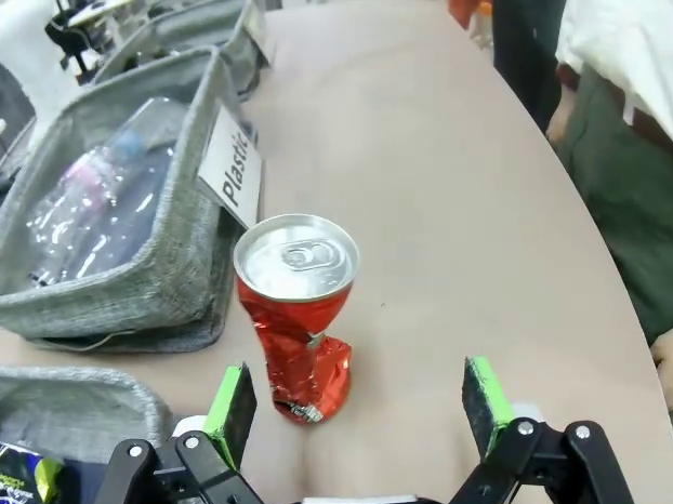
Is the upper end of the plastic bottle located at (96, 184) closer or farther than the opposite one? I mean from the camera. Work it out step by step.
Ends: upper (179, 100); lower (23, 277)
Axis, lower to upper (right, down, forward): [0.52, -0.76, 0.39]
Result: farther
